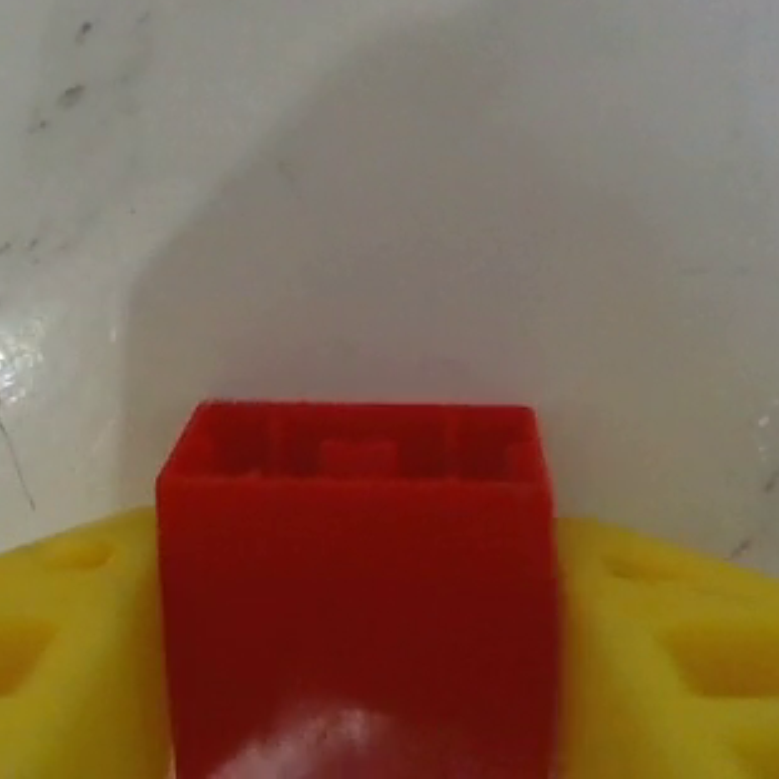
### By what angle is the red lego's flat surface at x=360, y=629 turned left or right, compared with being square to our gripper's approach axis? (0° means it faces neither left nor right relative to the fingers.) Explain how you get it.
Normal (right, down, forward): x=-0.04, y=0.32, z=-0.95
Fingers: x=-0.02, y=-0.59, z=0.81
Result: 3 deg left

